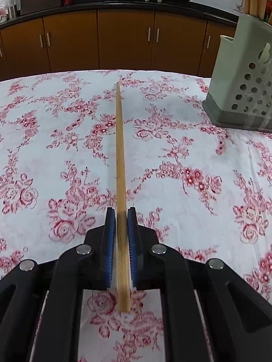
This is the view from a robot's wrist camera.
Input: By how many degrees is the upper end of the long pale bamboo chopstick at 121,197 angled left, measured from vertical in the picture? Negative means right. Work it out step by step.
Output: Ends: upper 118,82; lower 124,311
Result: 2
